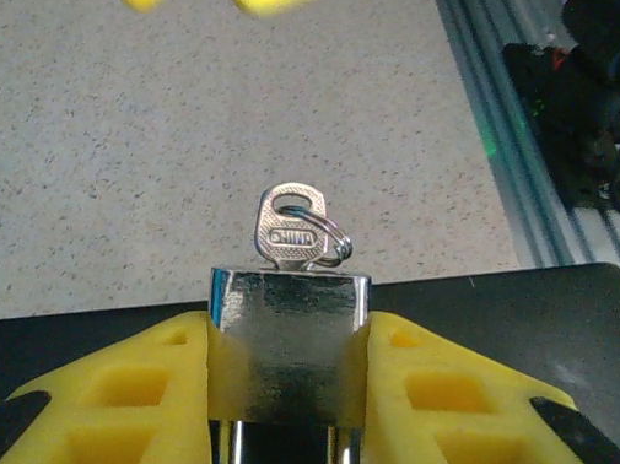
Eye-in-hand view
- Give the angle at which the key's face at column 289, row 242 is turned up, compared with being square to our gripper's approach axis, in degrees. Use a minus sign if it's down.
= 39
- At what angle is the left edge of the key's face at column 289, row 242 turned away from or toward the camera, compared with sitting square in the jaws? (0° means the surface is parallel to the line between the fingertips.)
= 2° toward the camera.
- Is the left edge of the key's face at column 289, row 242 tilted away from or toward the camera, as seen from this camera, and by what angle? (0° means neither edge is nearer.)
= 2° toward the camera.
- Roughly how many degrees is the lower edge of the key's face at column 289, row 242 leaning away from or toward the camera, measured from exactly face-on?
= 4° toward the camera.
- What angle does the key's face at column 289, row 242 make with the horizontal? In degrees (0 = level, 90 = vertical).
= 24°.
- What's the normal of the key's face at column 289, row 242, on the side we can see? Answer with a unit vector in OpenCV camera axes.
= (0.07, -0.09, -0.99)
